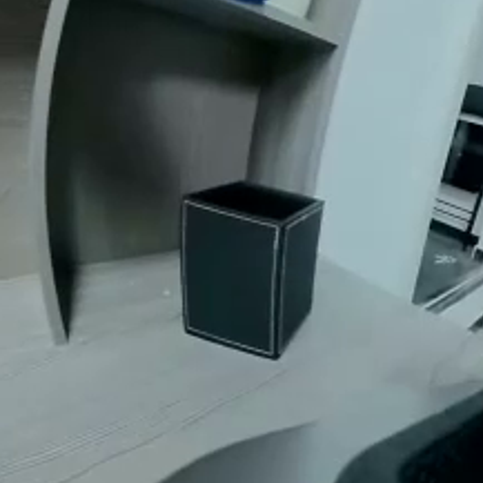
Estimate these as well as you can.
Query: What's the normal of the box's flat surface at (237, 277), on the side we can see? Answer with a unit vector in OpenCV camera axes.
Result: (-0.51, 0.29, -0.81)
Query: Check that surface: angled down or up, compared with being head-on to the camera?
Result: Down.
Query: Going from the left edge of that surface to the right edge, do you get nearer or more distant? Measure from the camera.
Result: Nearer.
